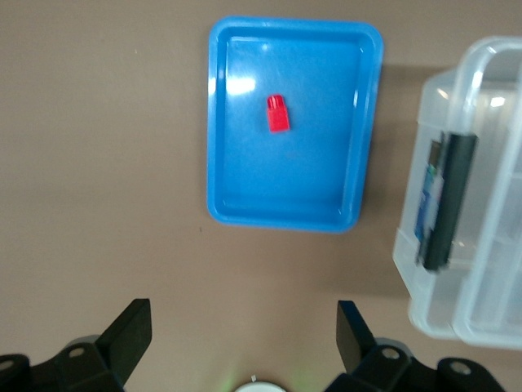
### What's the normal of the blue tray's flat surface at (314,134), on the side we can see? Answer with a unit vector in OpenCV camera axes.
x=-0.06, y=0.28, z=-0.96

